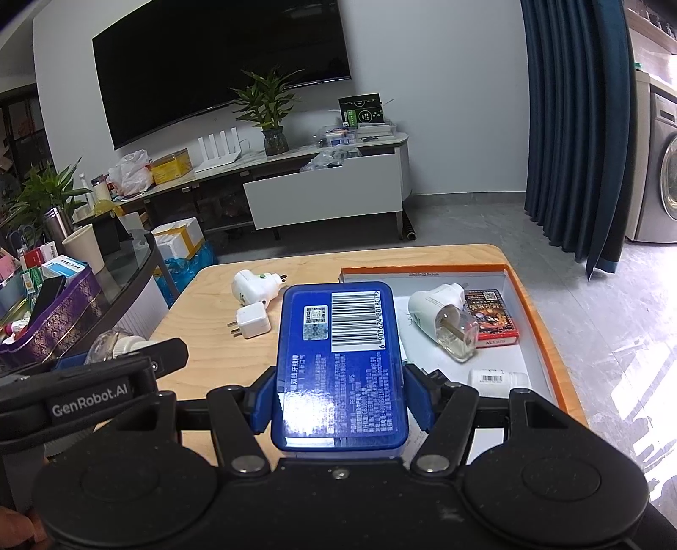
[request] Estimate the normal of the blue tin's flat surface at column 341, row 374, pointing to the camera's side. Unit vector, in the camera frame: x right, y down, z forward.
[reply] (-0.07, -0.67, -0.74)
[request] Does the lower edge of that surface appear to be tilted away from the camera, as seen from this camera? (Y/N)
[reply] N
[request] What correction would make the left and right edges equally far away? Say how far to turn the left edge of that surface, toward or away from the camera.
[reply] Turn it toward the camera by 4 degrees
